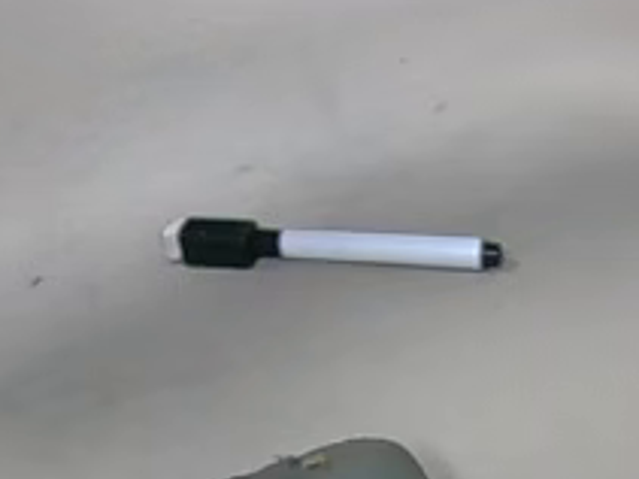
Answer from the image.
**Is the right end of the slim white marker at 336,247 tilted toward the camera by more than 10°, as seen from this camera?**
yes

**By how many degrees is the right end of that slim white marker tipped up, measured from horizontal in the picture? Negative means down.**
-3

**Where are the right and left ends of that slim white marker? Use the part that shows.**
504,255 and 164,239

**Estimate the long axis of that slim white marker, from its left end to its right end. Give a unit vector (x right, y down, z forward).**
(0.94, 0.03, -0.34)

